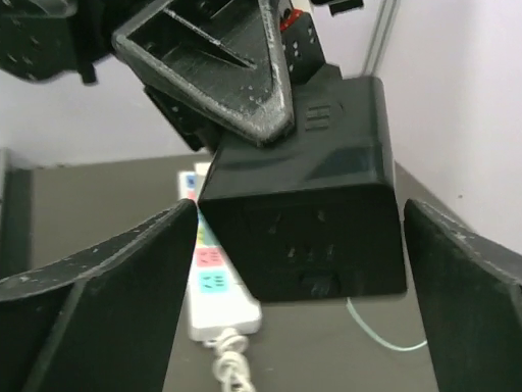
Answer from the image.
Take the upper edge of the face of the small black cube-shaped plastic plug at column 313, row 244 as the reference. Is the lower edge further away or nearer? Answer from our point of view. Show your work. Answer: Normal (right, down, forward): [-0.19, 0.69, -0.70]
Result: further away
